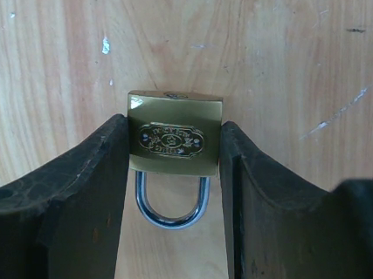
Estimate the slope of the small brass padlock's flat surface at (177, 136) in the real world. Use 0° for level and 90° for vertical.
4°
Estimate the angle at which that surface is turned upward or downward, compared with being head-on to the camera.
19° down
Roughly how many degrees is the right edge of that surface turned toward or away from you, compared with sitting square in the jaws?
2° toward
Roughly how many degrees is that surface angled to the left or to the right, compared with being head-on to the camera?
5° left
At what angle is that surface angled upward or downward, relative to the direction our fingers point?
39° up
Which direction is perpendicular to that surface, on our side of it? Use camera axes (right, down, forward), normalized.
(-0.06, 0.34, -0.94)
